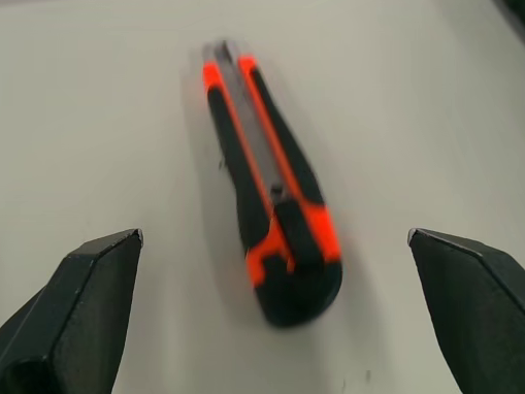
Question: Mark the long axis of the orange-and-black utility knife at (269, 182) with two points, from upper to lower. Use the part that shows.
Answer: (219, 41) and (317, 318)

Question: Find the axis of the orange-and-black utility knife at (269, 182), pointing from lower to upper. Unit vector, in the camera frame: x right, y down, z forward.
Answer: (-0.28, -0.83, 0.49)

